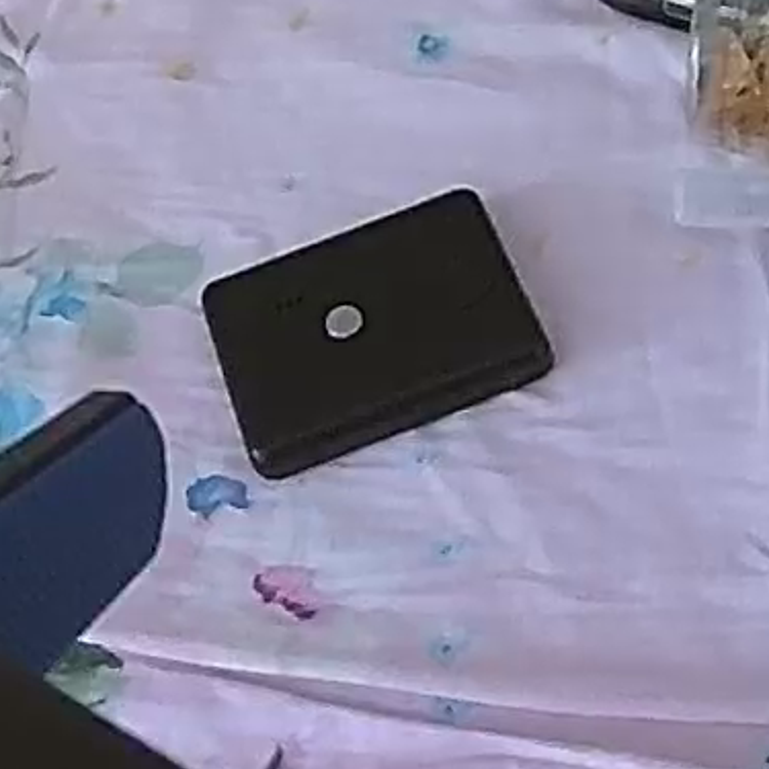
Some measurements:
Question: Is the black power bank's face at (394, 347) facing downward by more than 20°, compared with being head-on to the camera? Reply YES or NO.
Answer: NO

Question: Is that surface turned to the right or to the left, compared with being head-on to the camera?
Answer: to the left

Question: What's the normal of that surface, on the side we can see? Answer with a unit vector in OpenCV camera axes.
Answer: [-0.18, -0.50, -0.85]

